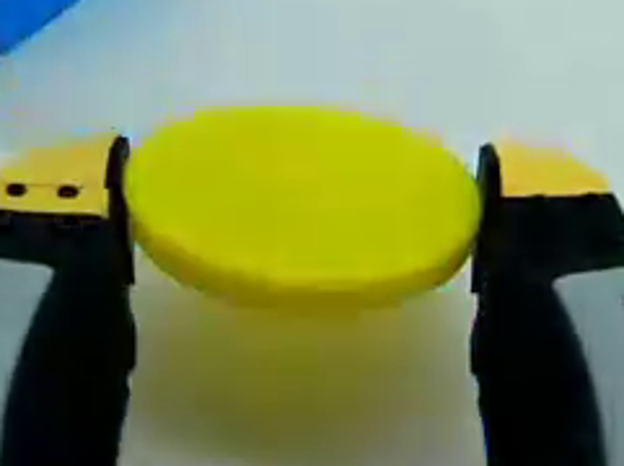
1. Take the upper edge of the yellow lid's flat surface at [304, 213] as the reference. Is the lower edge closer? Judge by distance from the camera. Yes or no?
Yes
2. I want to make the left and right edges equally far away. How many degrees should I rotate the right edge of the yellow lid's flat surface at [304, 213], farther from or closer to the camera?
Turn it closer to the camera by 5°
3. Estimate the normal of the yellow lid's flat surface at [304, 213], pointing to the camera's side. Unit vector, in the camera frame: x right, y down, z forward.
x=0.07, y=-0.69, z=-0.72
